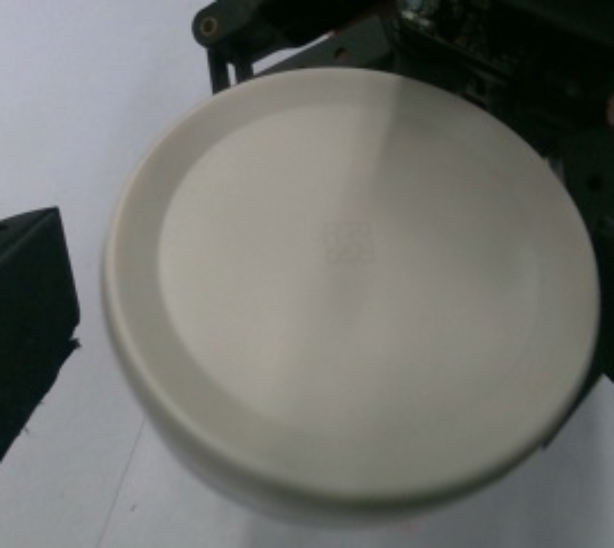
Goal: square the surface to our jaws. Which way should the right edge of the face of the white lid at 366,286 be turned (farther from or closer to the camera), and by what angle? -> 0°
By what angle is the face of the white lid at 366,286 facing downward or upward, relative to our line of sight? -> 19° up
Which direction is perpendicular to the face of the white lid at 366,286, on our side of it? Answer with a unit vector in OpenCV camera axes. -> (0.03, -0.35, -0.94)
